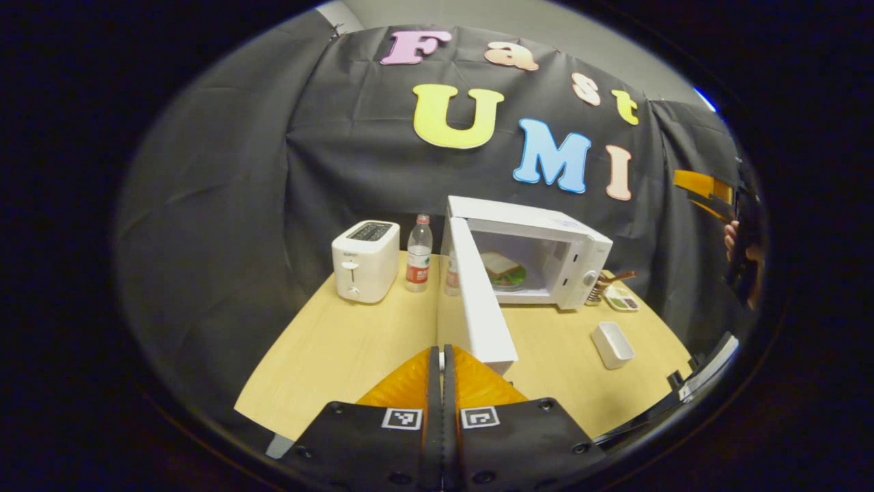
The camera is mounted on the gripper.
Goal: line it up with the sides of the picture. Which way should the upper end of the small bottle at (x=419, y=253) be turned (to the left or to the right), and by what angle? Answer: Turn it 6° left
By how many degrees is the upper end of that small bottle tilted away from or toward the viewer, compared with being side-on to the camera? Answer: 13° toward
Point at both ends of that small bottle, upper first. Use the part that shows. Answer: (x=423, y=214) and (x=415, y=292)
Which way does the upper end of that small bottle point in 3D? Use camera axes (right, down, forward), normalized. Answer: [0.10, -0.98, -0.17]
